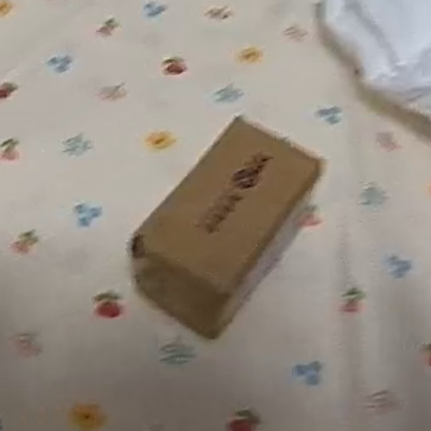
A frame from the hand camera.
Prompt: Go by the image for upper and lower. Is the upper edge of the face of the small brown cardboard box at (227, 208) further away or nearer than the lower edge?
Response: further away

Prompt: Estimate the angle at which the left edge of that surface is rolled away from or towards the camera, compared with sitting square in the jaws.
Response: 5 degrees towards

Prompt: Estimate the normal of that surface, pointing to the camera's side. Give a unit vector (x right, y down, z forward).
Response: x=0.07, y=-0.49, z=-0.87

